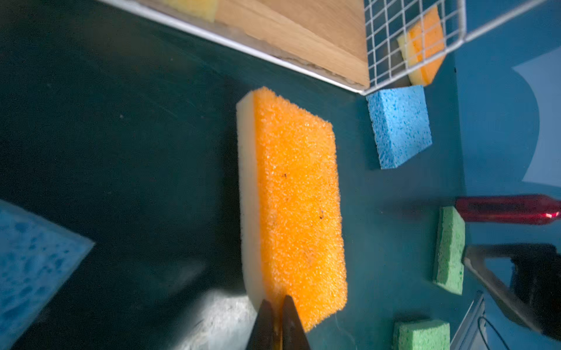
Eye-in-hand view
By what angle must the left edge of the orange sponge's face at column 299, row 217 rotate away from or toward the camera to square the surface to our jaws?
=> Turn it away from the camera by 38°
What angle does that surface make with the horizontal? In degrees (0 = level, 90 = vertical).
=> 6°
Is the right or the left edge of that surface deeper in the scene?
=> Right
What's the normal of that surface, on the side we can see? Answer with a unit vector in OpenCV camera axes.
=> x=0.64, y=-0.19, z=-0.74
